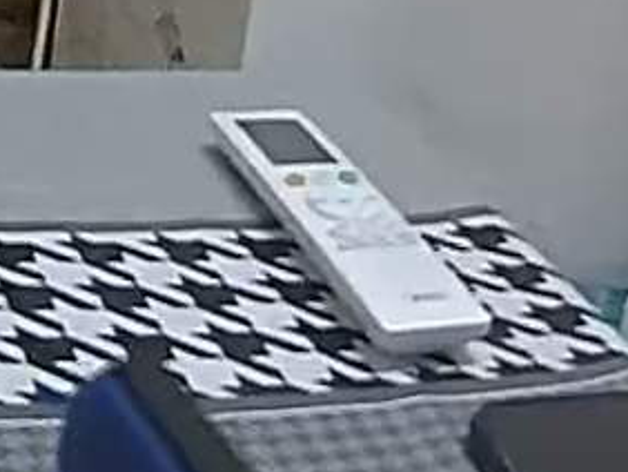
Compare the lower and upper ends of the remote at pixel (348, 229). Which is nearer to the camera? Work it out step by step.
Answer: Ends: lower (460, 362); upper (230, 99)
Axis, upper to lower (right, down, forward): x=0.43, y=0.48, z=-0.77
Result: lower
